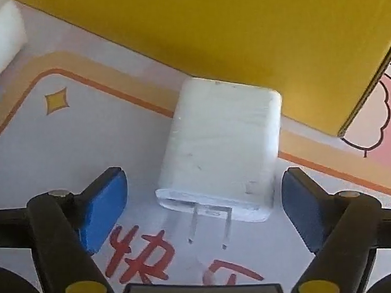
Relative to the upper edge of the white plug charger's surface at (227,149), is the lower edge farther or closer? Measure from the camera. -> Closer
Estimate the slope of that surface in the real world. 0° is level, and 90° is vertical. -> 1 deg
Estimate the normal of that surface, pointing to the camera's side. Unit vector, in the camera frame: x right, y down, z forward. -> (-0.01, -0.41, -0.91)
